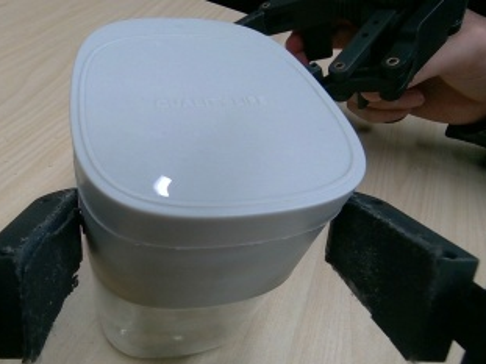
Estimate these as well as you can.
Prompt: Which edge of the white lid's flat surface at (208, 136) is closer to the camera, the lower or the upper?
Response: lower

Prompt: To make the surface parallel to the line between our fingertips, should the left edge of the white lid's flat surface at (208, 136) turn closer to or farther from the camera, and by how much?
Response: turn it 6 degrees farther from the camera

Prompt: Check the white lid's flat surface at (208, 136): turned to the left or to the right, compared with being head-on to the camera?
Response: right

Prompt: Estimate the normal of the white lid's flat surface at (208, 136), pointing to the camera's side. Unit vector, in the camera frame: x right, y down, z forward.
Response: [0.25, -0.62, -0.75]

